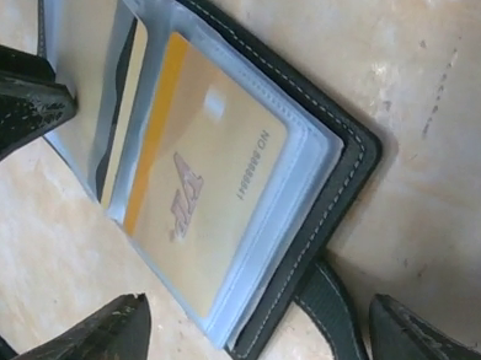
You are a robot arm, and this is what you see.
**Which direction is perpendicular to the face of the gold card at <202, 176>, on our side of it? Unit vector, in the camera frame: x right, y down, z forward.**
x=-0.70, y=0.21, z=-0.69

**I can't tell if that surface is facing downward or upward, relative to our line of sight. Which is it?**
down

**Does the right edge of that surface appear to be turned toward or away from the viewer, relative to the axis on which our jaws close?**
toward

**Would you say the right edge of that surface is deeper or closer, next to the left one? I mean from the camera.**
closer

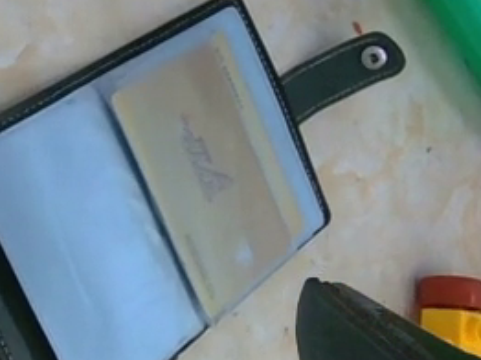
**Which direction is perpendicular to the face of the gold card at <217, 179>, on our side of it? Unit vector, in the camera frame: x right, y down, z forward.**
x=0.73, y=-0.12, z=-0.68

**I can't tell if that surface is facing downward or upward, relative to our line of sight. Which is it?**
up

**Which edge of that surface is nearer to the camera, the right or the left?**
the left edge

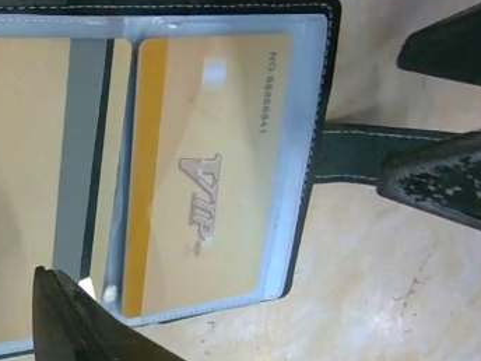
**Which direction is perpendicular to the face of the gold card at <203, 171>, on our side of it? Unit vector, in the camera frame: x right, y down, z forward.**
x=0.72, y=0.24, z=-0.66

